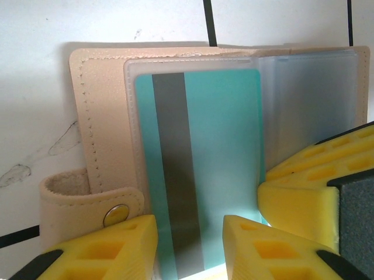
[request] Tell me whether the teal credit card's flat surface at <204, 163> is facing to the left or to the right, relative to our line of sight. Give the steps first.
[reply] Normal (right, down, forward): (0.36, 0.07, -0.93)
Result: Right
